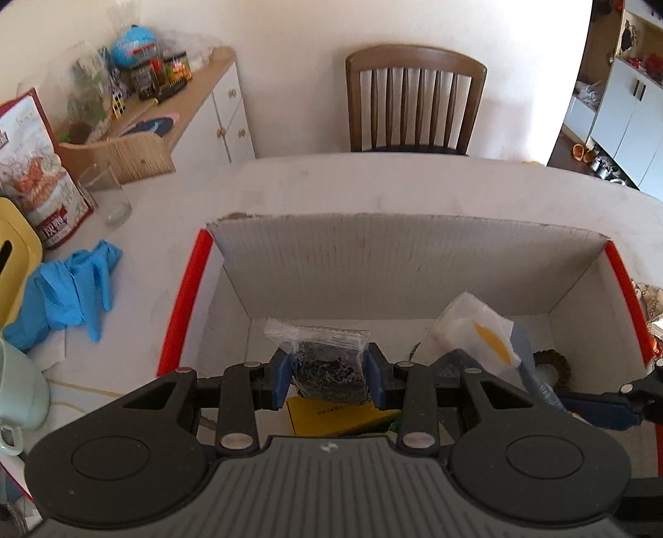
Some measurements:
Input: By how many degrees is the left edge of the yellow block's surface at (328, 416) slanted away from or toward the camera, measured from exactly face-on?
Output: 4 deg away.
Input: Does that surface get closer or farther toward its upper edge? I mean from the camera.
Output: Farther.
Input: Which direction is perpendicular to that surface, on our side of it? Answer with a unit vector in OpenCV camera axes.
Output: [-0.06, -0.59, -0.81]
